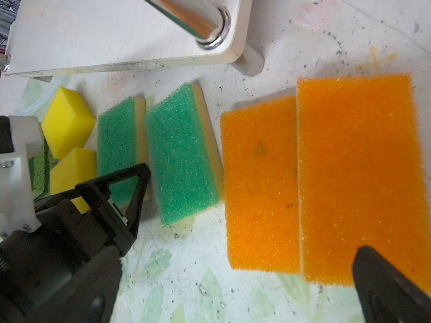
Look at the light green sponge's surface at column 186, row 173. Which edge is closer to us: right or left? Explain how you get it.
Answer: Normal (right, down, forward): [-0.58, -0.07, -0.81]
Result: The right edge.
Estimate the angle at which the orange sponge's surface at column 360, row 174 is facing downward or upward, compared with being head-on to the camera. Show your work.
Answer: Normal (right, down, forward): [-0.35, -0.07, -0.93]
Result: 2° upward.
